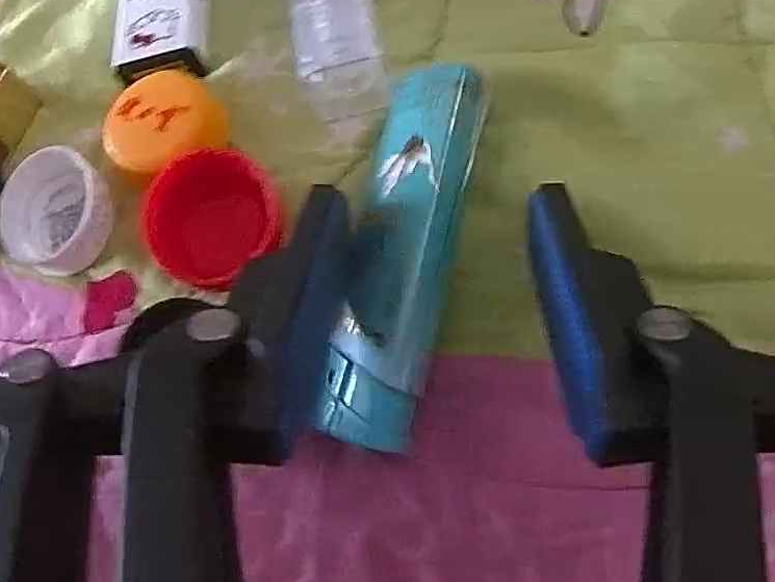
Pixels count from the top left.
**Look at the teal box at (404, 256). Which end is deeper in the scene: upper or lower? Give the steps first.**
Ends: upper (449, 61); lower (359, 448)
Axis, lower to upper (right, down, forward): x=0.23, y=-0.94, z=0.25
Result: Upper.

